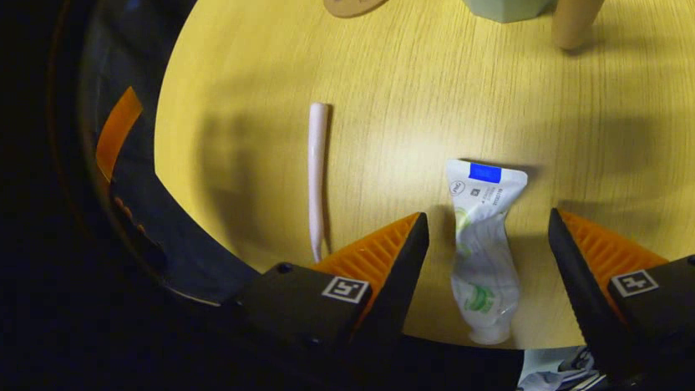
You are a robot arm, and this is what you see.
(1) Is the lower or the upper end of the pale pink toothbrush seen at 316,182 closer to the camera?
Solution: upper
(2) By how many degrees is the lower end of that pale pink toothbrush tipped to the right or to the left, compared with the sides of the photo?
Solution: 1 degree right
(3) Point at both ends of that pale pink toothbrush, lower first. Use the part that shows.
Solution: 324,262 and 322,102
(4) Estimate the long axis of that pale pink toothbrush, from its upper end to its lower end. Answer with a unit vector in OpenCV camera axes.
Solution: x=-0.03, y=0.98, z=0.22
